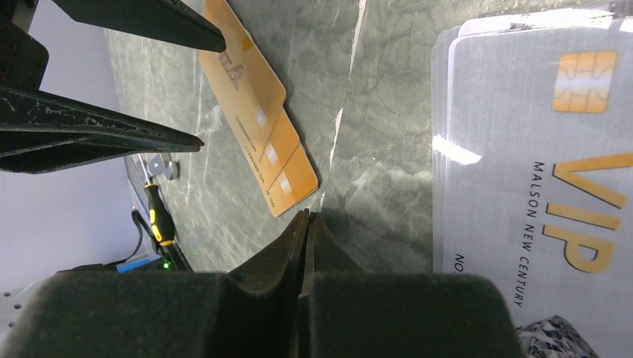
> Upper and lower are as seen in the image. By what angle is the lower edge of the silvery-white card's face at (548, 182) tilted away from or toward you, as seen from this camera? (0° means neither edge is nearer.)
16 degrees away from me
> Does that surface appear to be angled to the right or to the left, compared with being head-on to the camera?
to the left
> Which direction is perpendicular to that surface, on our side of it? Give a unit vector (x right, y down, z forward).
(-0.78, 0.25, -0.57)
